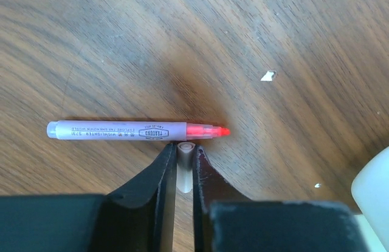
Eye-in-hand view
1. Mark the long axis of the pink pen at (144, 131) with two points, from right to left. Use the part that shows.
(229, 132) and (46, 128)
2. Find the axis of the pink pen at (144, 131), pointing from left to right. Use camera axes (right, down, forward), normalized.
[1.00, 0.02, 0.02]
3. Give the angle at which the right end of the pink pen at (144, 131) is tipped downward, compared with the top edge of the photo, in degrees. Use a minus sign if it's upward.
1
